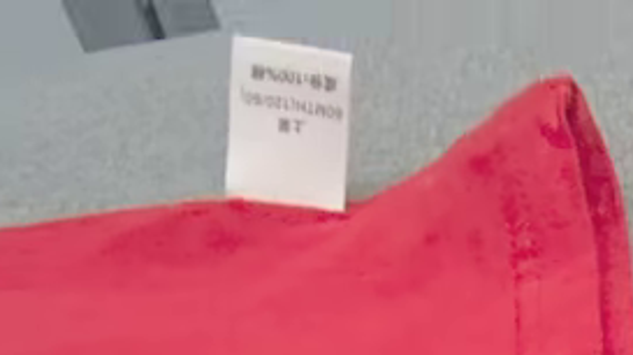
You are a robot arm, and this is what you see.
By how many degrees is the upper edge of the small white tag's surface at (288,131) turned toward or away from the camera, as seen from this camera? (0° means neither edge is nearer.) Away by 3 deg
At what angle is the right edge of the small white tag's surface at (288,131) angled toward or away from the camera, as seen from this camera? Toward by 7 deg
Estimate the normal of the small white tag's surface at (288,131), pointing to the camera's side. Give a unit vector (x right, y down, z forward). (-0.10, -0.01, -0.99)
